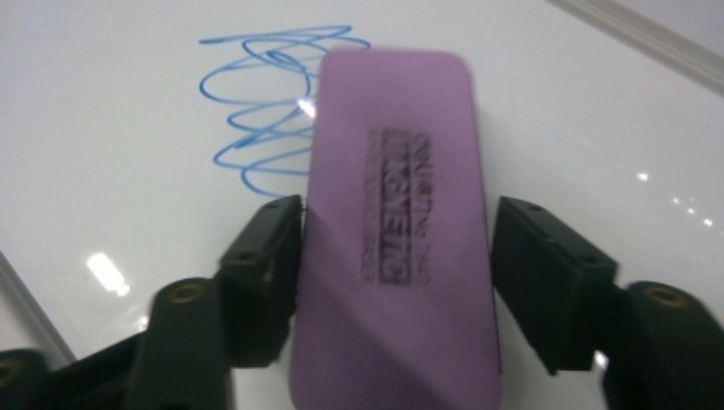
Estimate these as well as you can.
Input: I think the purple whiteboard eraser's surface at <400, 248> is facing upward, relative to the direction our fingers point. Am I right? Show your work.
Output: Normal (right, down, forward): x=-0.02, y=-0.30, z=-0.95
Fingers: x=-0.01, y=-0.31, z=0.95
Result: Yes
